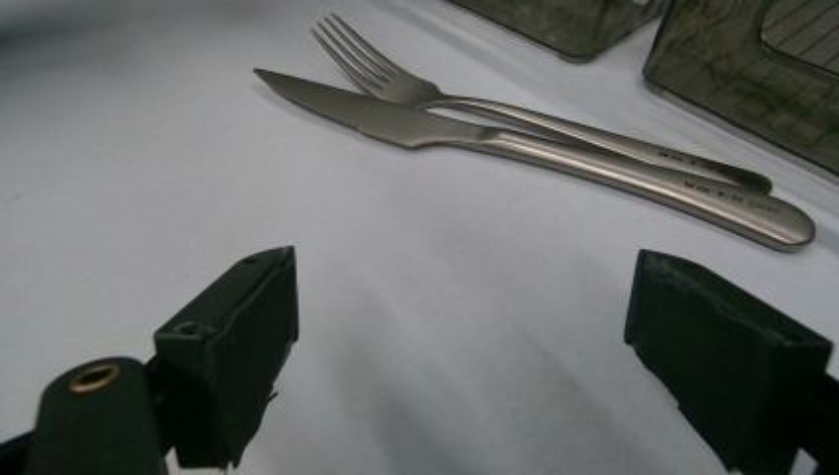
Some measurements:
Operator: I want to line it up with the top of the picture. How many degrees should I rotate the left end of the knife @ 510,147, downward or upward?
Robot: turn it downward by 14 degrees
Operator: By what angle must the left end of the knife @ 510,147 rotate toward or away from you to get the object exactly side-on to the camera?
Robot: turn it toward me by 14 degrees
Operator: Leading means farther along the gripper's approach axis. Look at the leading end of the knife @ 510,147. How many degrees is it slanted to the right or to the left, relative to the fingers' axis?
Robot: to the left by 67 degrees
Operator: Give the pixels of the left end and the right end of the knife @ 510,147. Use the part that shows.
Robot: 253,85 and 820,223
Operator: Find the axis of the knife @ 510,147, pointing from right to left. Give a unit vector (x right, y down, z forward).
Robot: x=-0.90, y=-0.30, z=0.31
